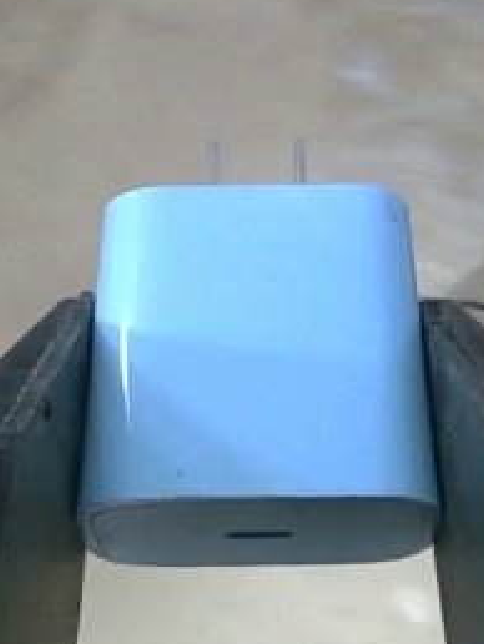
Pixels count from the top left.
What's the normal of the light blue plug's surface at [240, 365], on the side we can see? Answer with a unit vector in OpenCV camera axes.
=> (-0.05, -0.48, -0.87)
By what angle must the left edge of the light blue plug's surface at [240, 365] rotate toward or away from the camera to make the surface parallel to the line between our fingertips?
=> turn it toward the camera by 2 degrees
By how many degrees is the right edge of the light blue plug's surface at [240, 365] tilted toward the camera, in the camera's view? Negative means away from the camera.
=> 3
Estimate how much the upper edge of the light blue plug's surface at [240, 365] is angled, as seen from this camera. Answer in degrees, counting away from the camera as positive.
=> 27
